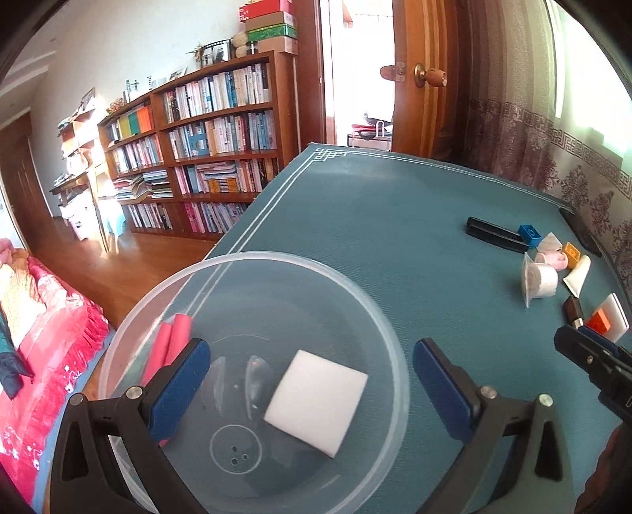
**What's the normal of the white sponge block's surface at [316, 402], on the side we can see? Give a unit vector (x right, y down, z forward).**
x=-0.03, y=-0.74, z=-0.68

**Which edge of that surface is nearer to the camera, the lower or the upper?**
lower

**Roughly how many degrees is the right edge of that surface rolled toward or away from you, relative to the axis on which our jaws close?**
toward by 3 deg

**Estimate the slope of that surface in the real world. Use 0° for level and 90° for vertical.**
1 deg

